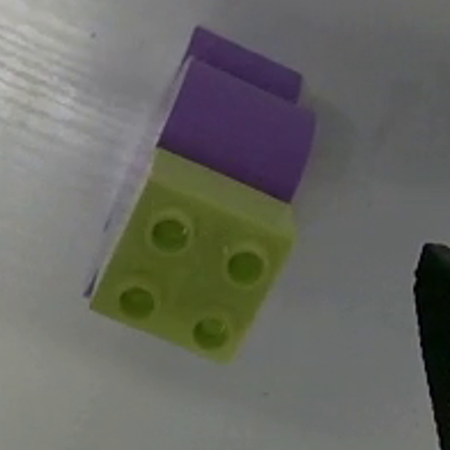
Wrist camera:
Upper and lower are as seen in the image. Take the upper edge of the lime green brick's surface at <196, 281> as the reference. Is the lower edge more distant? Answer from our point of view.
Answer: Yes
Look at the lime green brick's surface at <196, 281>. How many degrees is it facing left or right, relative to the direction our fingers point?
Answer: Right by 3 degrees
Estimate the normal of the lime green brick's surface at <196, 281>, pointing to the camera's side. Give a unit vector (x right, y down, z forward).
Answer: [0.04, 0.38, -0.92]
